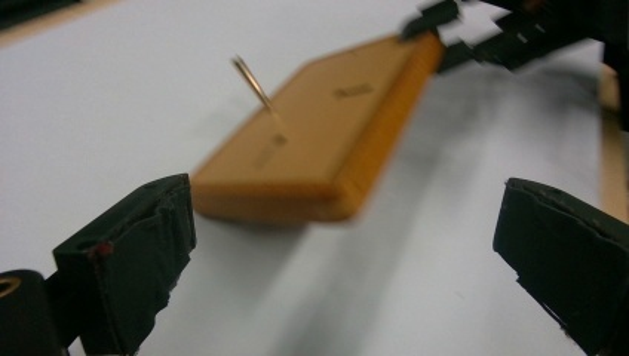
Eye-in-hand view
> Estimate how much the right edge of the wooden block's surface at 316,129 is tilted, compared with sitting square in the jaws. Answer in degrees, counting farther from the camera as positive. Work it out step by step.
Normal (right, down, forward): [-0.41, -0.73, -0.54]
Line between the fingertips: [1.00, 0.00, 0.00]
Result: -24
